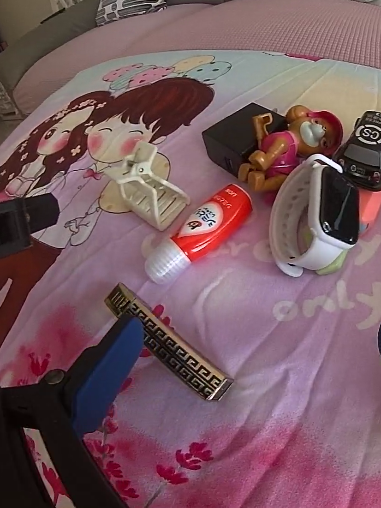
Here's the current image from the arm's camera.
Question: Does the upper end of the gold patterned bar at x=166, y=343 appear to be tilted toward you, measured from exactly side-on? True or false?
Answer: False

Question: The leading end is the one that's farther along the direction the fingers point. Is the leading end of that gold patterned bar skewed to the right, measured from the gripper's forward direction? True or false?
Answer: False

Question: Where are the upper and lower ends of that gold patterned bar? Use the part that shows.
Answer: x=115, y=286 and x=222, y=396

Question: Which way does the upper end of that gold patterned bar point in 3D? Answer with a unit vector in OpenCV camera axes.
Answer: x=-0.65, y=-0.53, z=0.54

